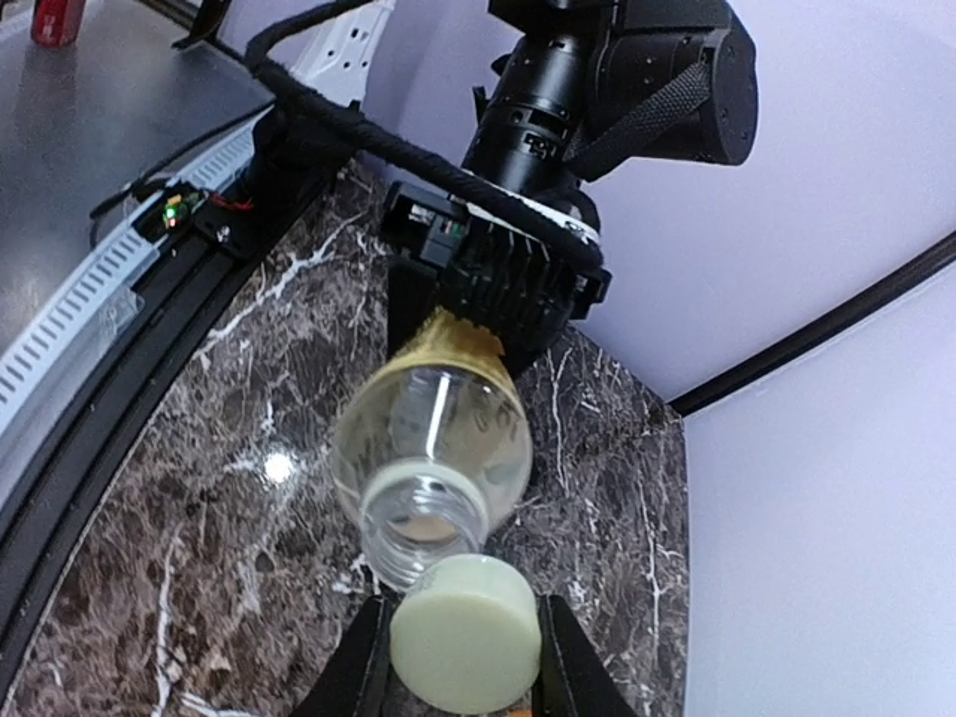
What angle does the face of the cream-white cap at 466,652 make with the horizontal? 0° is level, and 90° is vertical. 51°.
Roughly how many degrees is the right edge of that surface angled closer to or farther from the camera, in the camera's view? 5° closer to the camera.
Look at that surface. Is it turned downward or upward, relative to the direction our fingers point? Upward.
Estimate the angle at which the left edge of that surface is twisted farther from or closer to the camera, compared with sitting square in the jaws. 4° farther from the camera.
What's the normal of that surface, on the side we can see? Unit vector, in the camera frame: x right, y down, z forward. (-0.05, -0.02, -1.00)
